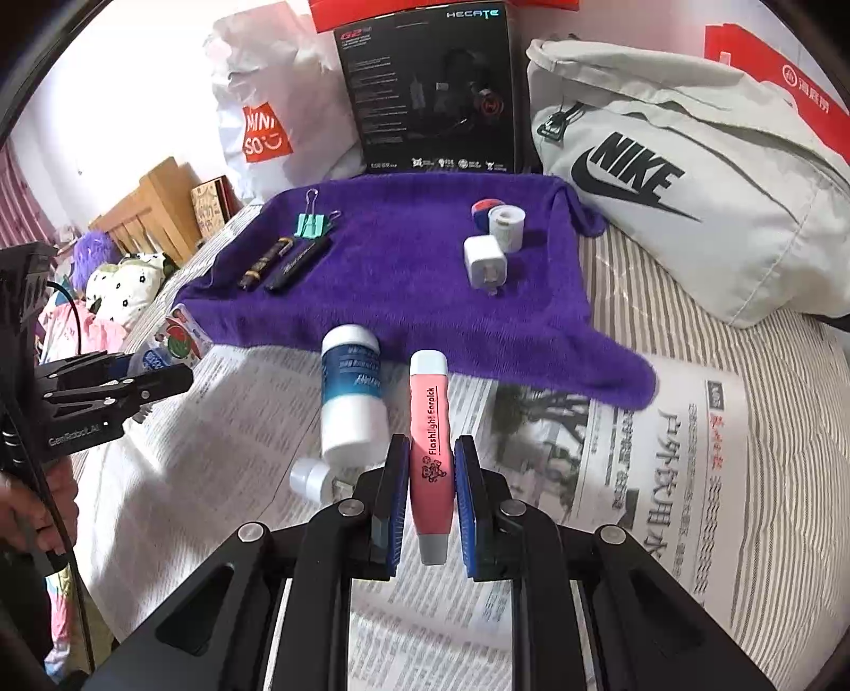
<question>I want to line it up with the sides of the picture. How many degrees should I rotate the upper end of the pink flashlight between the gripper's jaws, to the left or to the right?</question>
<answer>Turn it right by 2 degrees.</answer>
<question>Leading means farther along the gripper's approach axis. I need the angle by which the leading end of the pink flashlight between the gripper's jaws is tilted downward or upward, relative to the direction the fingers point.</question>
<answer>Up by 45 degrees.</answer>
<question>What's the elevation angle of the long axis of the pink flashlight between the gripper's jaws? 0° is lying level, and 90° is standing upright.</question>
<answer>7 degrees.</answer>
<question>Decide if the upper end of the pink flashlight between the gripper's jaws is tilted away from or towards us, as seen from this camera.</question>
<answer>Away.</answer>
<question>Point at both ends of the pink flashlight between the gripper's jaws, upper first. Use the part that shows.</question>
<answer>428,350 and 434,565</answer>
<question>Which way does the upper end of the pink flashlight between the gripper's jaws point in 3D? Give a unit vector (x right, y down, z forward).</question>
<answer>x=-0.02, y=-0.84, z=0.55</answer>
